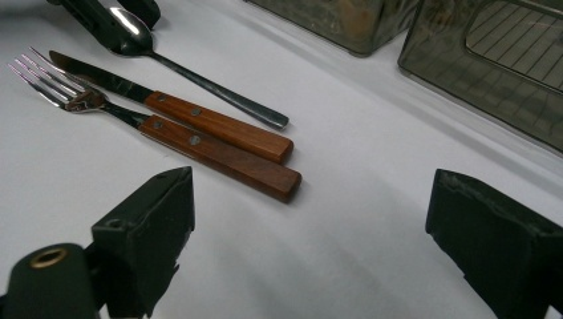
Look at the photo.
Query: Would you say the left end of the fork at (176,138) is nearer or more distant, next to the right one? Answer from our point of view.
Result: More distant.
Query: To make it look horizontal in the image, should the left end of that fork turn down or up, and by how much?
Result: Turn it down by 23°.
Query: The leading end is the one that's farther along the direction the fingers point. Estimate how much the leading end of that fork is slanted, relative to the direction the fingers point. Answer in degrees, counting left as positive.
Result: 65
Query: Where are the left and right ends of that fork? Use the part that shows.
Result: (7,66) and (297,189)
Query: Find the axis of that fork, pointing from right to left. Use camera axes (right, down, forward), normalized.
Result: [-0.88, -0.35, 0.32]
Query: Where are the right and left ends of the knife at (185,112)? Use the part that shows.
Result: (290,154) and (47,56)
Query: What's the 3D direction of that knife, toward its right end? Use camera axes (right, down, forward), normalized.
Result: [0.87, 0.36, -0.32]
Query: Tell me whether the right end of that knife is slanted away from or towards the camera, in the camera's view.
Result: Towards the camera.
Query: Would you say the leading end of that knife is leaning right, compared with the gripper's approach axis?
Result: No.
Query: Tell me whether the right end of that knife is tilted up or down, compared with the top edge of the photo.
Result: Down.
